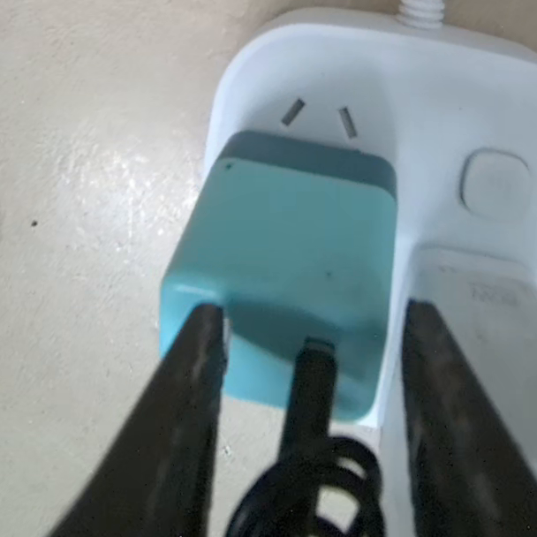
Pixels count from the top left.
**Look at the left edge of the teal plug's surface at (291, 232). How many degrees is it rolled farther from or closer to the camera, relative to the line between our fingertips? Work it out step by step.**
Normal (right, down, forward): x=0.06, y=-0.67, z=-0.74
Line between the fingertips: x=1.00, y=0.01, z=-0.06
Result: closer to the camera by 6°

